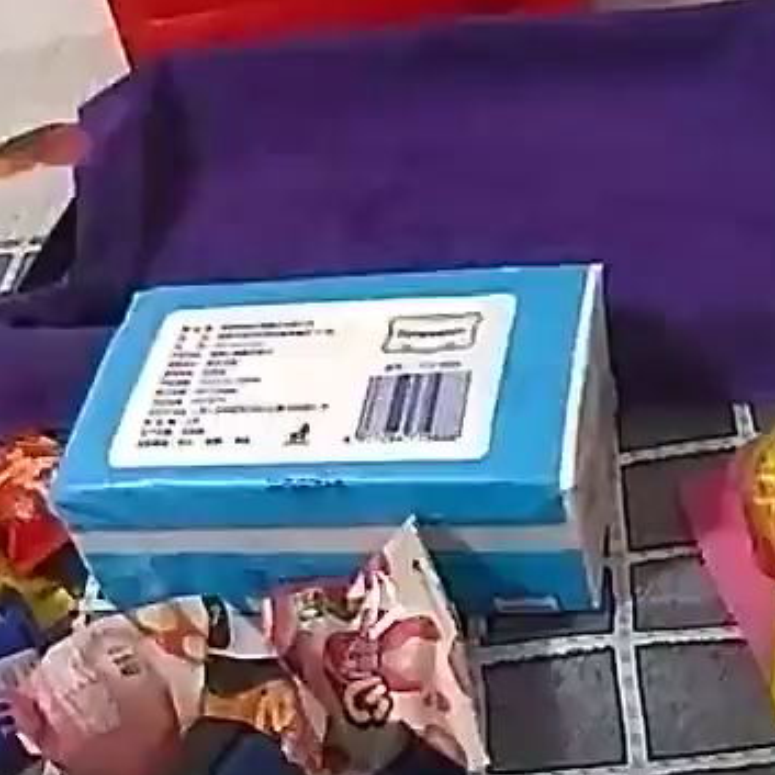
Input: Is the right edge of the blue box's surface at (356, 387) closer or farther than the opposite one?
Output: closer
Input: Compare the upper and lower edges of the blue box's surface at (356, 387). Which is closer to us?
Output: lower
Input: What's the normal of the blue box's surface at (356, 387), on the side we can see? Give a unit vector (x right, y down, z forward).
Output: x=-0.25, y=-0.69, z=-0.68
